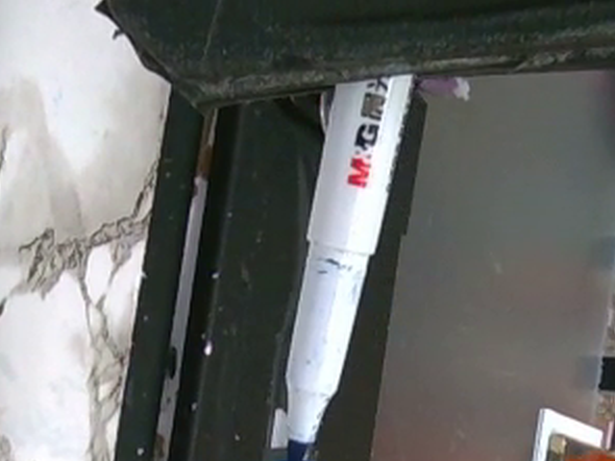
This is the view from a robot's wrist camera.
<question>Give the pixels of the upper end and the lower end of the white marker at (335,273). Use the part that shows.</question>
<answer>(380,68) and (295,456)</answer>
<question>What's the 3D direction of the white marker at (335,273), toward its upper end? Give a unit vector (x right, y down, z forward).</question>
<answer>x=0.21, y=-0.98, z=-0.06</answer>
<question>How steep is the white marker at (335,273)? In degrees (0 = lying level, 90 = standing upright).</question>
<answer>15°</answer>
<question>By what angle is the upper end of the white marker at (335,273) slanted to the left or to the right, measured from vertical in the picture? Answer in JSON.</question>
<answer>{"direction": "right", "degrees": 12}</answer>
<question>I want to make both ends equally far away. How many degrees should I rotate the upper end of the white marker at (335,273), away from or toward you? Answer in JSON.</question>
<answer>{"turn": "away", "degrees": 6}</answer>
